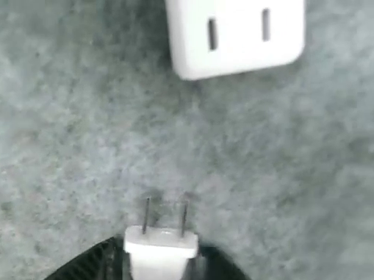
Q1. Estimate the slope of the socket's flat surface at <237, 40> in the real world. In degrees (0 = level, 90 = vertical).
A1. 1 degree

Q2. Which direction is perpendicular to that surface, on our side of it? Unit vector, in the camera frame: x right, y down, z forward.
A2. x=0.04, y=0.35, z=-0.94

